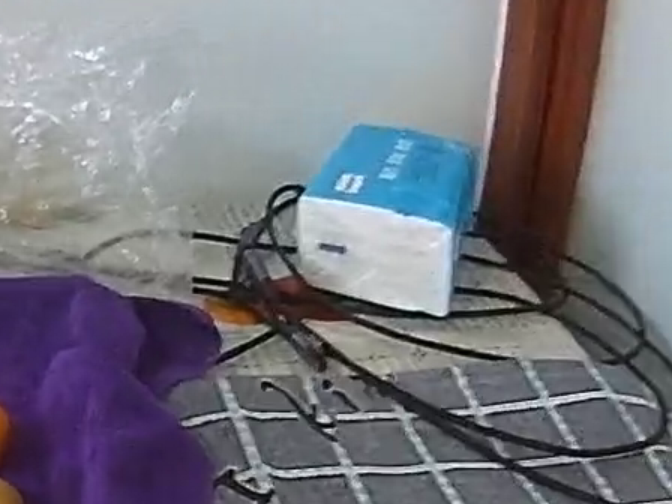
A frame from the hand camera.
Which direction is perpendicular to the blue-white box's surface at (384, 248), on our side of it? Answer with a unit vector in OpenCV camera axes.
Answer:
x=-0.22, y=0.37, z=-0.90
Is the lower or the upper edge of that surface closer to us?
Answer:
Upper
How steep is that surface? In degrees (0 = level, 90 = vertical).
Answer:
87°
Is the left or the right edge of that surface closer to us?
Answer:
Right
